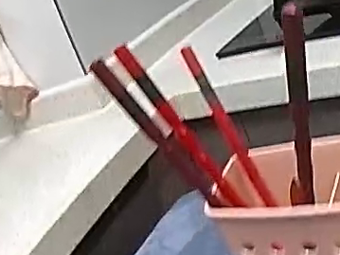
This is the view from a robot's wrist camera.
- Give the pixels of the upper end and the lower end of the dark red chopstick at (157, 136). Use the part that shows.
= (93, 63) and (222, 209)
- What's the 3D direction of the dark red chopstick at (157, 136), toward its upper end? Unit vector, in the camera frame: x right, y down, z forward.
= (-0.64, -0.73, -0.24)
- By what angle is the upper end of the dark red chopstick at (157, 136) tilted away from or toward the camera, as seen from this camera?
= 14° toward
